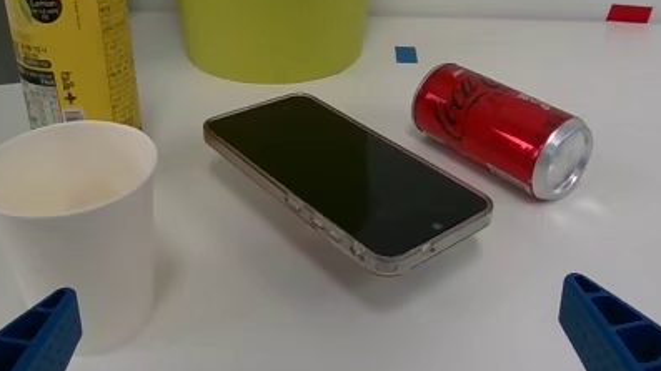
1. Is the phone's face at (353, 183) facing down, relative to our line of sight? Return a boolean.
False
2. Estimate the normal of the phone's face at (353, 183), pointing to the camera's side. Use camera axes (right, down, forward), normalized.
(0.03, -0.83, -0.55)
